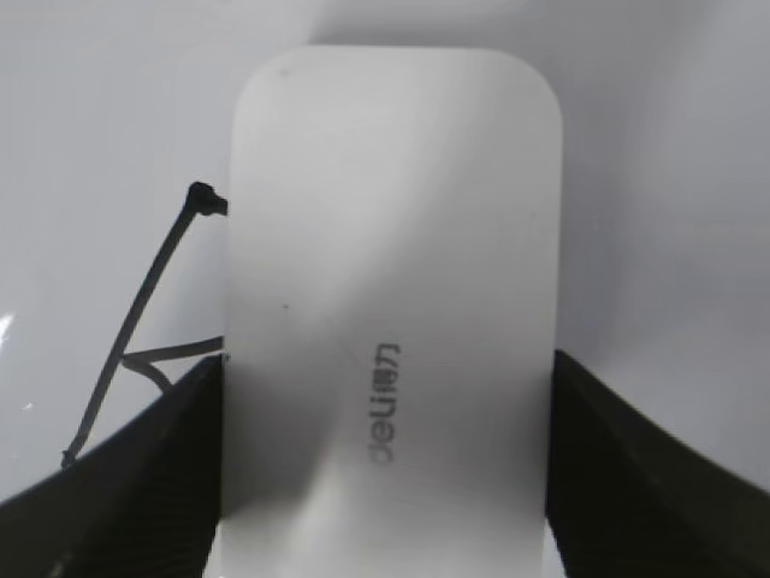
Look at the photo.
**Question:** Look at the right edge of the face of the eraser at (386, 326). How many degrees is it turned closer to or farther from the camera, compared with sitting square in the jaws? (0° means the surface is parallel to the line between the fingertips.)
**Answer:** 3 degrees closer to the camera

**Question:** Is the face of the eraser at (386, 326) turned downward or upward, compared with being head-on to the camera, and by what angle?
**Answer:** 6 degrees downward

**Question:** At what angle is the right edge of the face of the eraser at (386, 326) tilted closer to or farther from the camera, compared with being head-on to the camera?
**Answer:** 1 degree closer to the camera

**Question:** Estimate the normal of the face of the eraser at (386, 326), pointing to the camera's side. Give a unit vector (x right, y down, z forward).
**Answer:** [-0.02, 0.04, -1.00]

